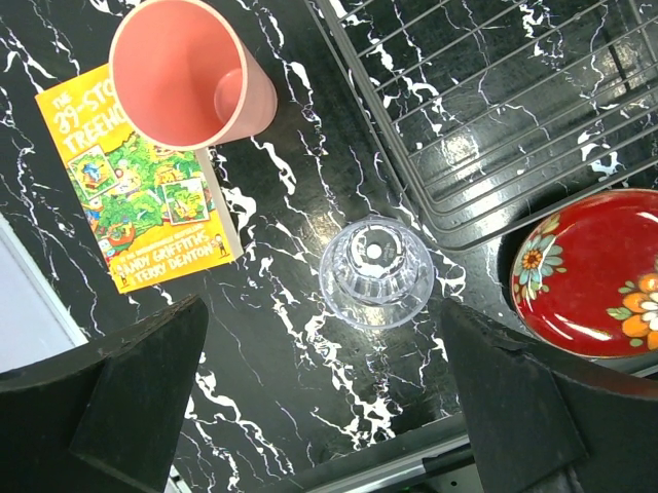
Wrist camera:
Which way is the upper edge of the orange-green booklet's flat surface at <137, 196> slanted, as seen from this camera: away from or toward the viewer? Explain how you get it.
Normal (right, down, forward): (-0.14, 0.23, -0.96)
Result: Toward

